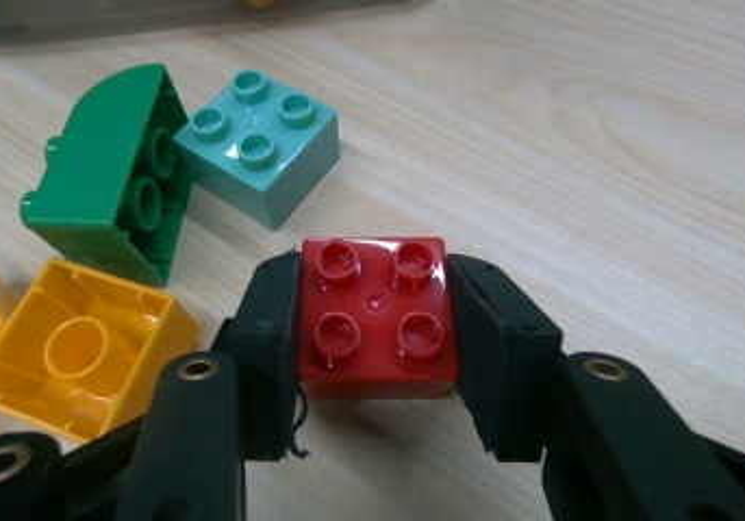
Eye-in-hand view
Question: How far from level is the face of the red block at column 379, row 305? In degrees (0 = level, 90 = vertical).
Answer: 4°

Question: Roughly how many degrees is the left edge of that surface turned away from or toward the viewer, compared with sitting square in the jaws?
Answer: 1° toward

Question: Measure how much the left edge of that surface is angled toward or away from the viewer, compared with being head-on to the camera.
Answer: 7° toward

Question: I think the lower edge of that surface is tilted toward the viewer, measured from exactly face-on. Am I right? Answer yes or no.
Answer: yes

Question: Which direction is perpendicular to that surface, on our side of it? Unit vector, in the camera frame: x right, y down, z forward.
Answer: [0.09, -0.49, -0.87]

